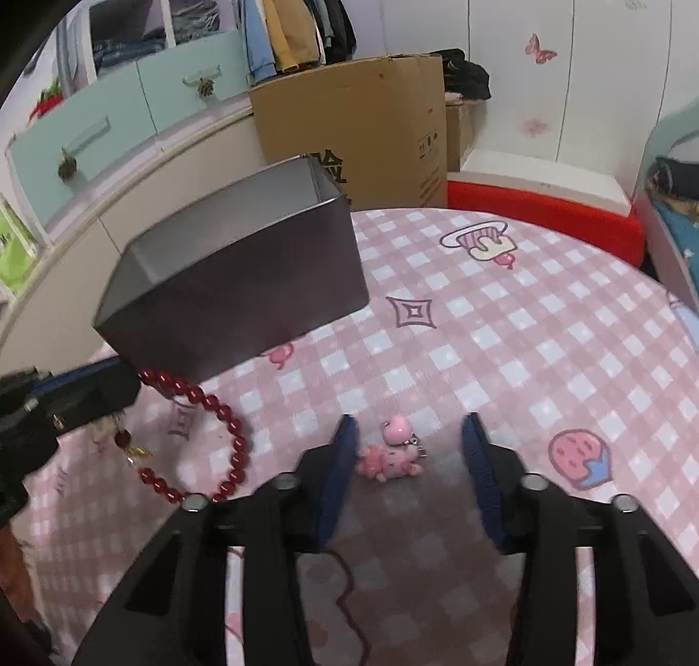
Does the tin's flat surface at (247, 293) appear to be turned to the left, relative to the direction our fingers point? nope
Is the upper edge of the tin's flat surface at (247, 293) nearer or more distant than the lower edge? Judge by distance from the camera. nearer
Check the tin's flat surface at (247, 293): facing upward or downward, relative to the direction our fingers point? down
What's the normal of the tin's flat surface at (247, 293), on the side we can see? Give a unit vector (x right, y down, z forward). x=0.33, y=0.66, z=-0.67
